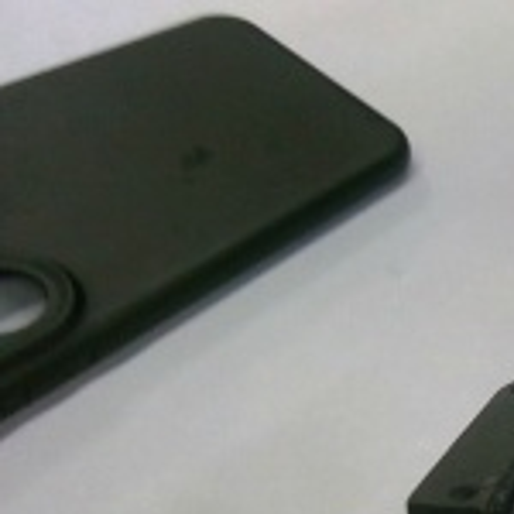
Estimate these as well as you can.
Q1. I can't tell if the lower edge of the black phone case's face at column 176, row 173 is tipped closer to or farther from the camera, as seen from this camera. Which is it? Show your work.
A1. Normal (right, down, forward): [-0.10, -0.65, -0.75]
Result: closer

